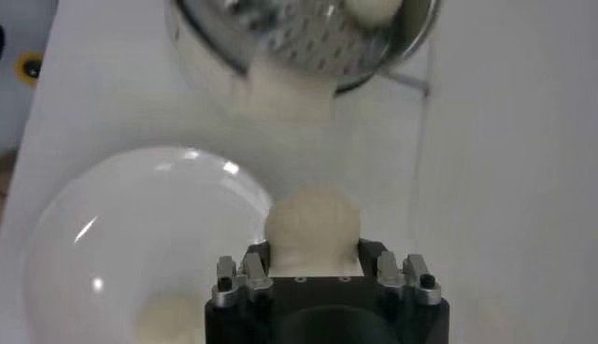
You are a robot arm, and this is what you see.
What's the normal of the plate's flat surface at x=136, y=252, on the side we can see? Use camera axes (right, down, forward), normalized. (0.41, -0.02, -0.91)
